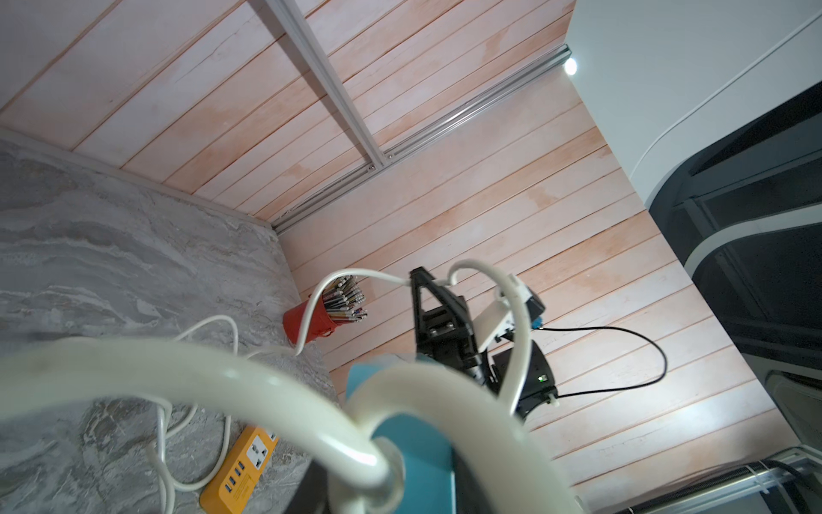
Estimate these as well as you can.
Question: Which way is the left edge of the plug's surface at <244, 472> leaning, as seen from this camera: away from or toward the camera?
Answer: toward

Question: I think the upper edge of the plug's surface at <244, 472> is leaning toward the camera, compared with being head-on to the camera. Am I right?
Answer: no

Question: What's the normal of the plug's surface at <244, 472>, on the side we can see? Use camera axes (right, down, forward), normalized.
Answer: (0.89, -0.45, -0.09)

